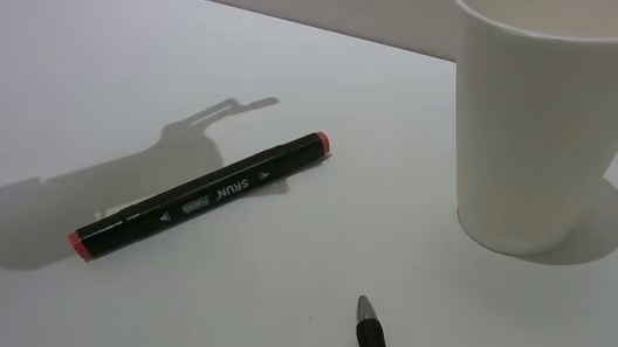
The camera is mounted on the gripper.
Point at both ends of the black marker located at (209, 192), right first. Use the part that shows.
(329, 141) and (74, 249)
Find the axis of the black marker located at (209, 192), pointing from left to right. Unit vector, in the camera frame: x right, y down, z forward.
[0.86, -0.38, 0.34]
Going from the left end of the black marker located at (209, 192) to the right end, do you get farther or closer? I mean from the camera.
farther
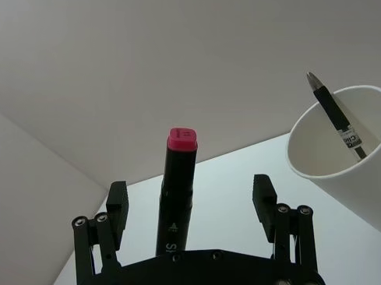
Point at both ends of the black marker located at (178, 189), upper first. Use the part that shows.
(185, 128) and (170, 256)
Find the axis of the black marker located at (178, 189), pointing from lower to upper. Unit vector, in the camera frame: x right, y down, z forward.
[0.11, -0.89, -0.44]
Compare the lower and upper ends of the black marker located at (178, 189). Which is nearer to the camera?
upper
